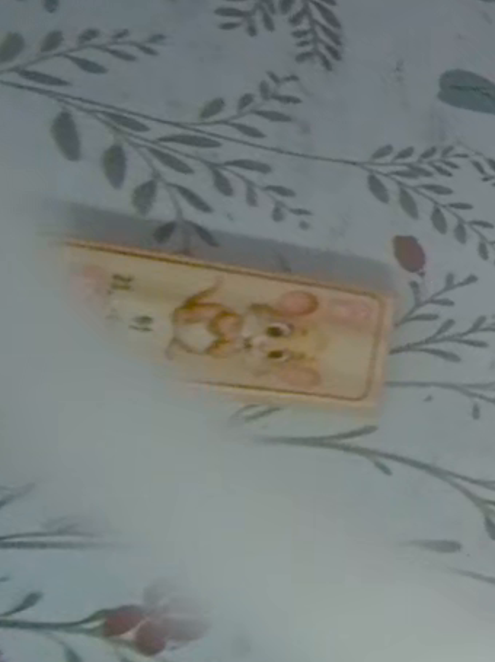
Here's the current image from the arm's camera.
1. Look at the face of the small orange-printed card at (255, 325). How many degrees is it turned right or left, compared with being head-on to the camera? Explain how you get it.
Normal (right, down, forward): [-0.13, -0.18, -0.98]
Result: 7° left
